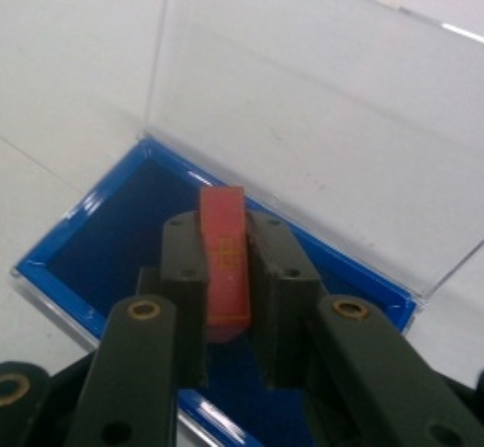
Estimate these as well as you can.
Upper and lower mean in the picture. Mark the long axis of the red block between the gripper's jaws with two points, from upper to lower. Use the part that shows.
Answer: (221, 186) and (230, 341)
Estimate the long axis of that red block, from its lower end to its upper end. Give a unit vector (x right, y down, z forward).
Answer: (-0.08, -0.90, 0.42)
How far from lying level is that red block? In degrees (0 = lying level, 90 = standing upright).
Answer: 2°.
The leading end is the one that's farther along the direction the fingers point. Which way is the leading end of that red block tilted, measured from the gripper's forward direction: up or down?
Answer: Up.
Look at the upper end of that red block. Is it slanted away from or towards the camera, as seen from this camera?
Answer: Away.
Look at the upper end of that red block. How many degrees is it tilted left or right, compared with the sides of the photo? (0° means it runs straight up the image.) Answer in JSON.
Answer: {"direction": "left", "degrees": 4}
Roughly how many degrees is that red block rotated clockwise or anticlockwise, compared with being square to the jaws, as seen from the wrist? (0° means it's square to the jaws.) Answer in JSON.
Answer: {"direction": "anticlockwise", "degrees": 1}
